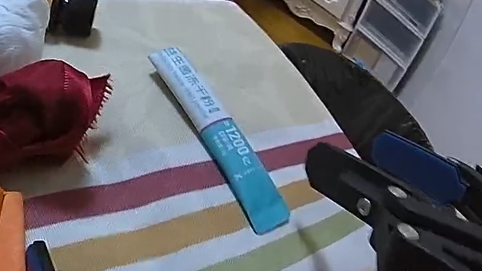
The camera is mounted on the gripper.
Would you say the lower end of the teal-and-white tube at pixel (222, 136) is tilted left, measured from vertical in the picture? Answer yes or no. No.
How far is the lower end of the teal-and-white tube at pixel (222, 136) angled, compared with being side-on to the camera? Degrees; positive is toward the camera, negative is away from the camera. 16
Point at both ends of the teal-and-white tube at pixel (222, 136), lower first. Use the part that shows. (279, 229) and (156, 49)
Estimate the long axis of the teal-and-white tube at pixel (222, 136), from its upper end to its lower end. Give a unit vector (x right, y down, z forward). x=0.58, y=0.78, z=-0.24
